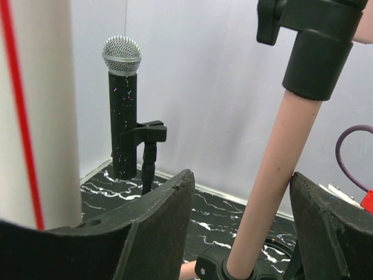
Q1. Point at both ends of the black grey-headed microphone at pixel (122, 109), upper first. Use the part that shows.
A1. (122, 36) and (123, 179)

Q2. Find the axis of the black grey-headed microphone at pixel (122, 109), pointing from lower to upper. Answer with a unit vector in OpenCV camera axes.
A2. x=0.09, y=-0.89, z=-0.44

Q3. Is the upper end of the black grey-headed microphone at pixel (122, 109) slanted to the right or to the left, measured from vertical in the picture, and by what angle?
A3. 1° left

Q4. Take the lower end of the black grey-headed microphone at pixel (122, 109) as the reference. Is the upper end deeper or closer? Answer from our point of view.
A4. Closer

